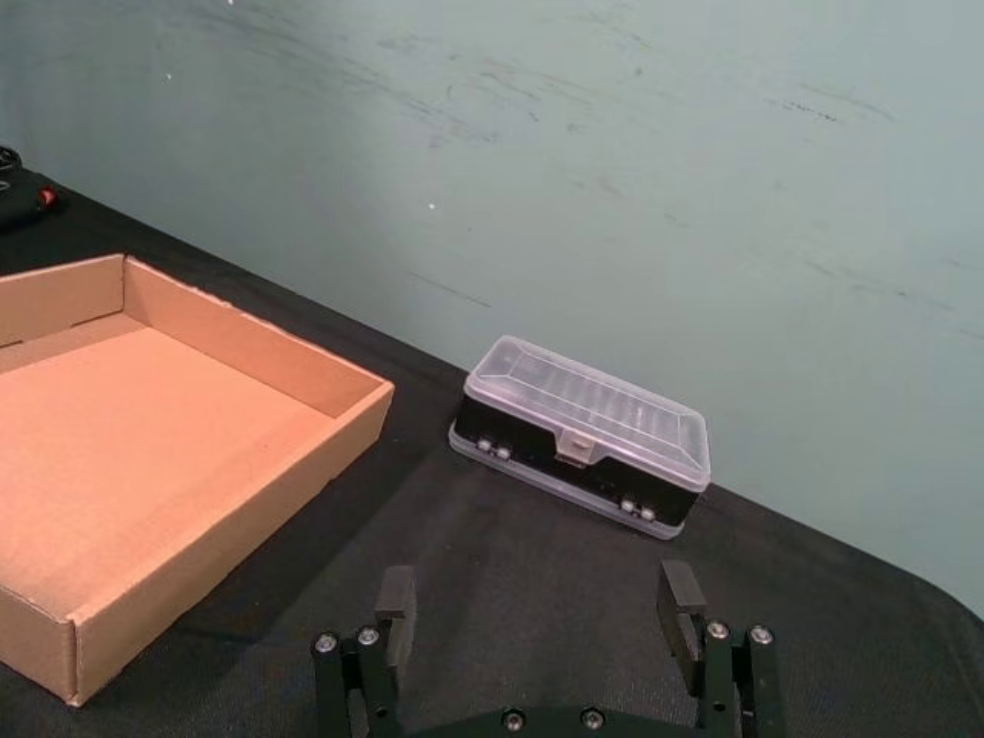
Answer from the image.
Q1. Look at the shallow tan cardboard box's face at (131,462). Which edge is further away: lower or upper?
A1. upper

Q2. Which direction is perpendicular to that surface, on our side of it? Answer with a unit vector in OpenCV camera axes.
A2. (0.31, -0.85, -0.42)

